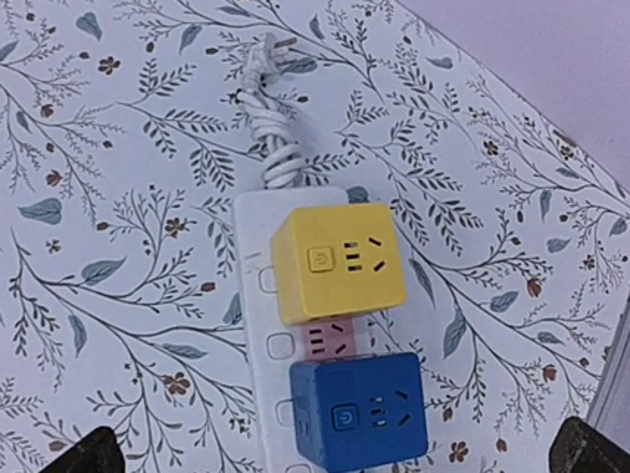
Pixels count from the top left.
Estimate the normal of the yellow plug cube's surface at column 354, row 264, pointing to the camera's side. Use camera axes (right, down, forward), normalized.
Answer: (0.27, -0.25, -0.93)
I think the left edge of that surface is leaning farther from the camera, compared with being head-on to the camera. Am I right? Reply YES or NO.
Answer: NO
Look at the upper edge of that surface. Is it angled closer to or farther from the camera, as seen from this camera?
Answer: Farther
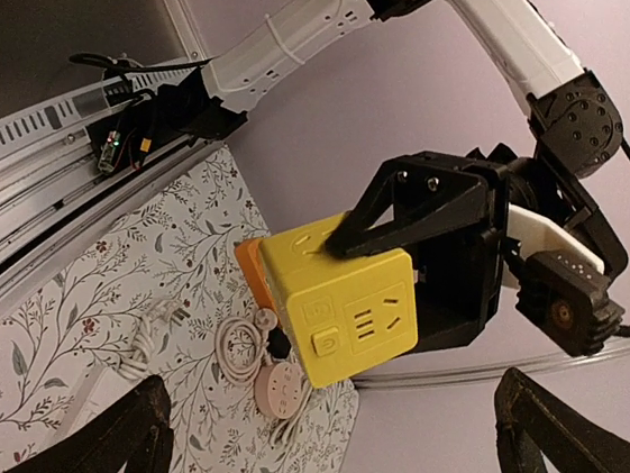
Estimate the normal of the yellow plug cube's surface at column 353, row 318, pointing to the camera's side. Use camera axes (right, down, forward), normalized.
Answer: (0.33, 0.35, -0.87)
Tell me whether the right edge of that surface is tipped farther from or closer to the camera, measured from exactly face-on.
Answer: Farther
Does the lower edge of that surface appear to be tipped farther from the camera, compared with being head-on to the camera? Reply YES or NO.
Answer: YES
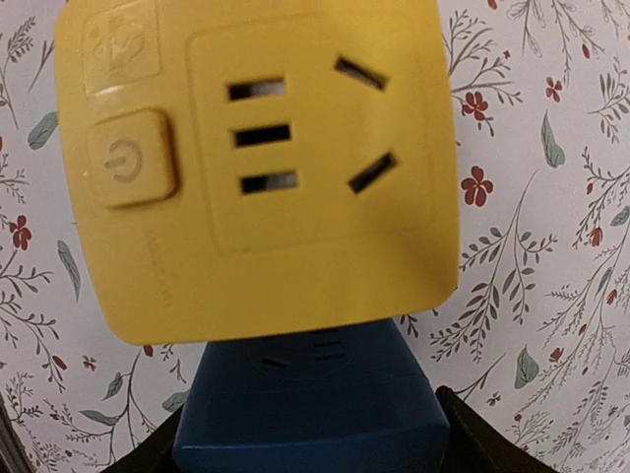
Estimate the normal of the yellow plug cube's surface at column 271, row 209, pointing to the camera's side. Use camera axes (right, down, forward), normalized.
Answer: (0.10, 0.27, -0.96)
